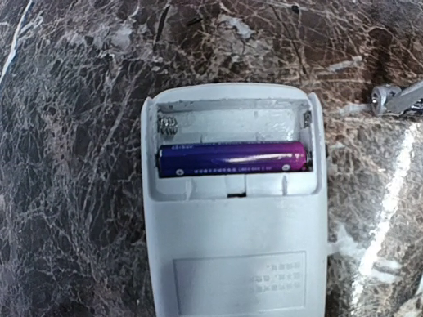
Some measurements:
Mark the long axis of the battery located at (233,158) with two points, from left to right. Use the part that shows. (157,161) and (310,157)
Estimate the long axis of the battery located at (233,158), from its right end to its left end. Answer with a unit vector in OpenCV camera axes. [-1.00, 0.03, -0.01]
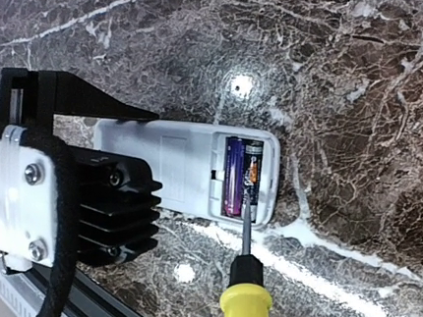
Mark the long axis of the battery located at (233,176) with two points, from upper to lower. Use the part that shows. (235,137) and (231,216)
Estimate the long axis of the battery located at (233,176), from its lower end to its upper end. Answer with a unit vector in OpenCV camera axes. [0.03, -0.99, -0.12]
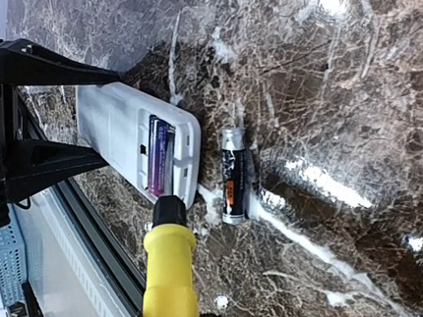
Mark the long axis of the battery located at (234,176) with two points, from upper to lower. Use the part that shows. (233,127) and (234,224)
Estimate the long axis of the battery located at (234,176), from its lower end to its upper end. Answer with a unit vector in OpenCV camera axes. [-0.03, -0.99, -0.14]
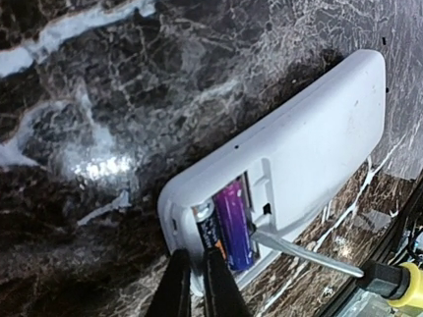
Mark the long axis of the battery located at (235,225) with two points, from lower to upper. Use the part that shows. (242,270) and (227,181)
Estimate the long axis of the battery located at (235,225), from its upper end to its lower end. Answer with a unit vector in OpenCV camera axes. [0.16, 0.83, 0.54]
